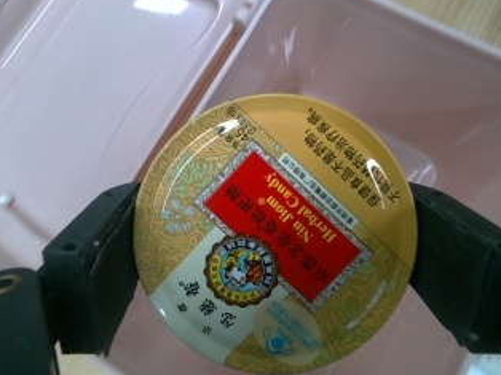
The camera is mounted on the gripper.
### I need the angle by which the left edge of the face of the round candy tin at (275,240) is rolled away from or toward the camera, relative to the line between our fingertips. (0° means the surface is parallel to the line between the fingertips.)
away from the camera by 1 degree

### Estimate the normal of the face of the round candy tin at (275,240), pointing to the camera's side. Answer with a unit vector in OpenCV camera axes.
(0.02, 0.04, -1.00)

